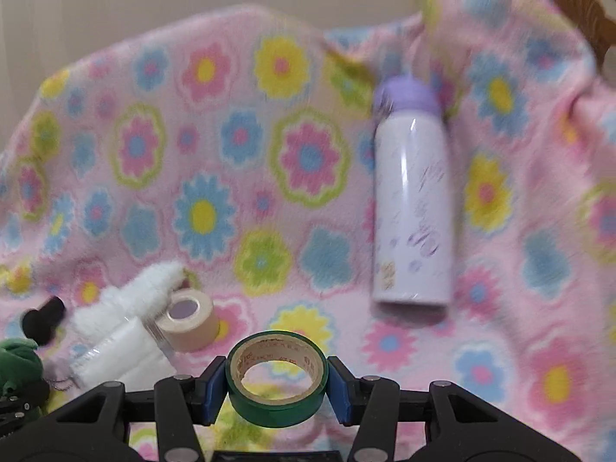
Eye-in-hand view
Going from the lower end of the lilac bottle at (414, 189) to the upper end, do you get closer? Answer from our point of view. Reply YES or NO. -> NO
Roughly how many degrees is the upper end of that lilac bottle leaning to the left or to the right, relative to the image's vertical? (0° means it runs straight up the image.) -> 1 deg to the left
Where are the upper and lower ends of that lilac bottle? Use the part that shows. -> (407, 75) and (409, 304)
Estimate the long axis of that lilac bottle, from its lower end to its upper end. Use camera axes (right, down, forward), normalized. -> (0.10, -0.96, 0.24)
